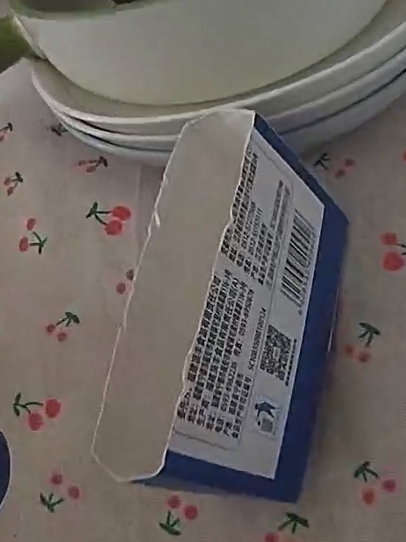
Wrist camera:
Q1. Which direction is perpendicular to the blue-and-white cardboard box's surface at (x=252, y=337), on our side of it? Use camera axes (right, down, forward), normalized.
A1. x=0.75, y=-0.06, z=-0.65

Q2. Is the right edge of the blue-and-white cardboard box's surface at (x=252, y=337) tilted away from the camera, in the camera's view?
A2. yes

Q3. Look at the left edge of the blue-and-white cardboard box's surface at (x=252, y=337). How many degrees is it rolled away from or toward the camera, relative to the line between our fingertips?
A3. 52° toward the camera

